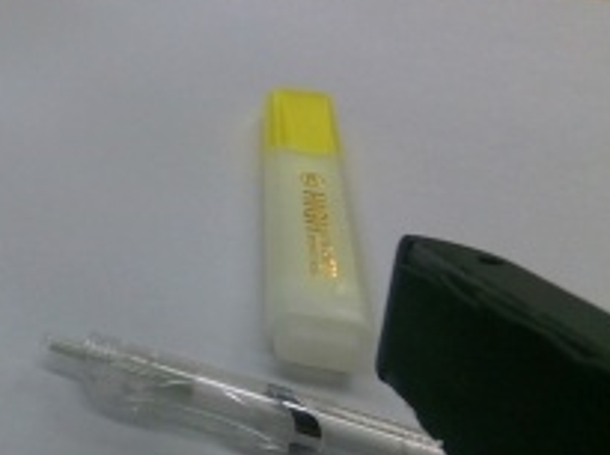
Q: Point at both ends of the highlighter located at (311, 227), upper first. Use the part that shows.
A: (300, 86) and (322, 370)
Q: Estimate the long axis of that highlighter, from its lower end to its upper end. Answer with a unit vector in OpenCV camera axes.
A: (-0.04, -0.66, 0.75)
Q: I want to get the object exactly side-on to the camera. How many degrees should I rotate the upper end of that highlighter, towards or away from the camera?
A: Turn it 51° towards the camera
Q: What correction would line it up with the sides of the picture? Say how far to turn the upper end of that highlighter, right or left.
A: Turn it 4° right
